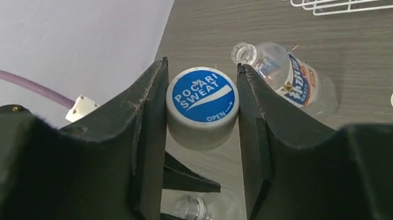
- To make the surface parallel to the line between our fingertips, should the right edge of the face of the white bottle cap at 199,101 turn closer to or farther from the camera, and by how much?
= turn it closer to the camera by 6°
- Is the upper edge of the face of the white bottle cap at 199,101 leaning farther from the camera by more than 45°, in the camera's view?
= no
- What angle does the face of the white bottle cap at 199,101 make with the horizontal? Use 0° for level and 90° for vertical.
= 53°
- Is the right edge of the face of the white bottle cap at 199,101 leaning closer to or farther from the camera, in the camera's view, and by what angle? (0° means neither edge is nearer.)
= farther from the camera by 7°
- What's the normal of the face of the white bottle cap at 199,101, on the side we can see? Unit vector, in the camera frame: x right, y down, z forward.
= (0.09, -0.54, -0.83)
